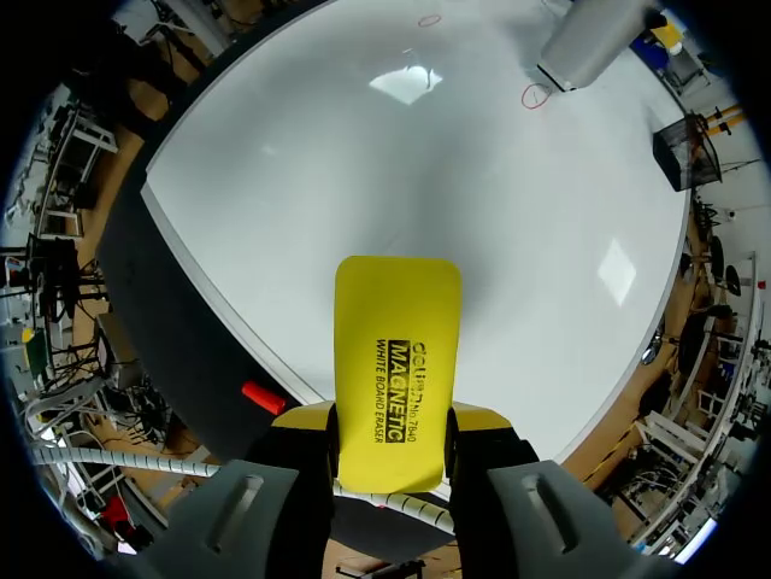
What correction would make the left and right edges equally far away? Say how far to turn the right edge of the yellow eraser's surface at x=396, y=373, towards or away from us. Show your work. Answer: Normal (right, down, forward): (0.01, -0.06, -1.00)
Result: turn it 3° towards us
